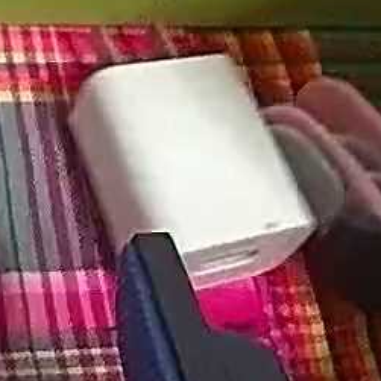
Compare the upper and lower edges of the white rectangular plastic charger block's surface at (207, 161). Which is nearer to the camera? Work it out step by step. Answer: Normal (right, down, forward): x=0.32, y=-0.47, z=-0.82
Result: Lower
